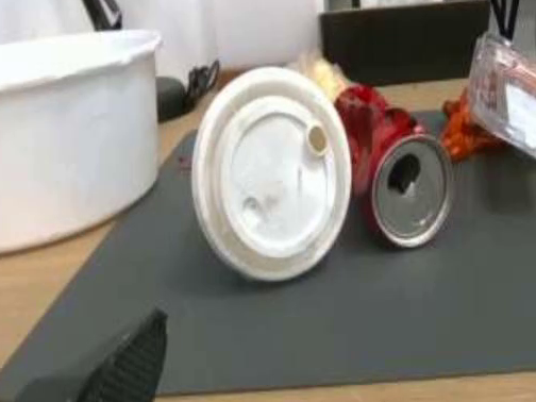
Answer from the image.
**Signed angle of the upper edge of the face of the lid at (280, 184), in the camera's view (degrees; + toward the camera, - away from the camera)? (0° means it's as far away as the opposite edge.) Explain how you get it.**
Normal (right, down, forward): (0.15, 0.02, -0.99)
Result: 0

